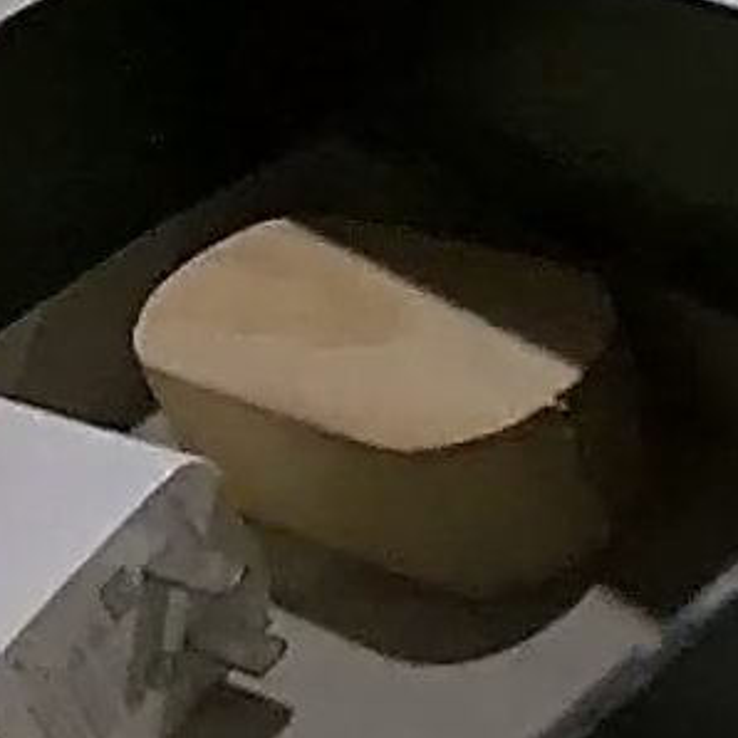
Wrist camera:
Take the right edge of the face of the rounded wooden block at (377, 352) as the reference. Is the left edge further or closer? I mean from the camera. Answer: further
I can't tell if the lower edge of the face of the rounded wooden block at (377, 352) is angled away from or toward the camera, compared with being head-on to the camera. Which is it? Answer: toward the camera
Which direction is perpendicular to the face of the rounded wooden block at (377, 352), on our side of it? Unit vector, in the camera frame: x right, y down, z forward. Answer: [-0.34, -0.80, -0.50]
